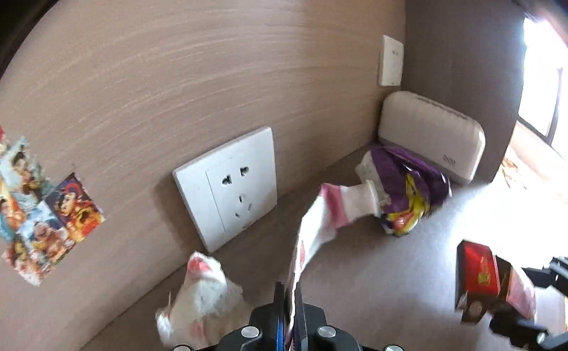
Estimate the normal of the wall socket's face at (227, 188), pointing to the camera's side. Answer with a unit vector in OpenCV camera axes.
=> [0.72, 0.33, -0.61]
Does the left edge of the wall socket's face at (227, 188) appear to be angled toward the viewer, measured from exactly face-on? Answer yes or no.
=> yes
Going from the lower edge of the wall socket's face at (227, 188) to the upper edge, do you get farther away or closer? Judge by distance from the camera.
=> closer
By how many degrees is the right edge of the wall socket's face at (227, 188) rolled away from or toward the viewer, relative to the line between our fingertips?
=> 46 deg away from the viewer
